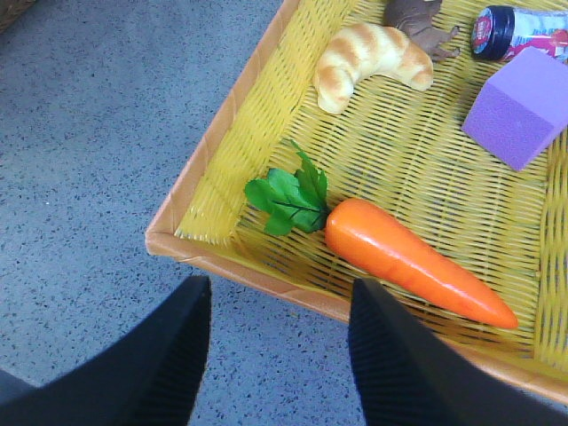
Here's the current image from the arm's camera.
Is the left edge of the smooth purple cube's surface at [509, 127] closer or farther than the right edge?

farther

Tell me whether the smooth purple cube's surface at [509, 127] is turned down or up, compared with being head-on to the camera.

down

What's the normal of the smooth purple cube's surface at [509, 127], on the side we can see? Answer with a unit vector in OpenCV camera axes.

(-0.74, 0.58, -0.34)

